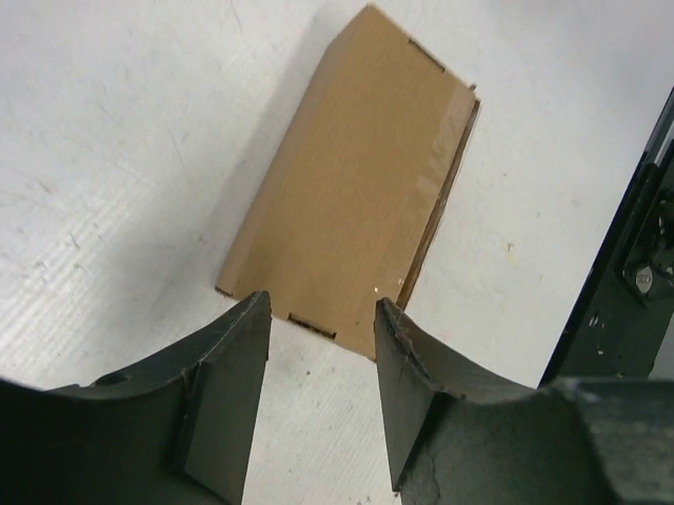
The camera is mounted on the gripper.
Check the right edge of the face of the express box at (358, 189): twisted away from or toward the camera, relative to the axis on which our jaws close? away from the camera
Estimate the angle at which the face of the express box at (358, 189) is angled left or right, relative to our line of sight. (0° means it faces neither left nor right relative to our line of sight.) right by 28 degrees
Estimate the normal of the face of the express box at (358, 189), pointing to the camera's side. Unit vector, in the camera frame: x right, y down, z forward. [0.41, -0.02, -0.91]
